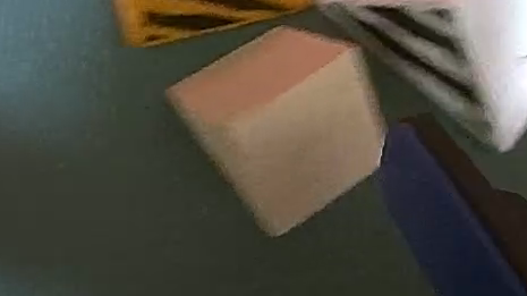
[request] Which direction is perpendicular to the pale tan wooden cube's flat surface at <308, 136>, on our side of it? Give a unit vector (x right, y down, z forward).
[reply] (0.46, 0.37, -0.81)
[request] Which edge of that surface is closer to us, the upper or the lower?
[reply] The upper edge.
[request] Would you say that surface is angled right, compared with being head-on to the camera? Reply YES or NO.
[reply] YES
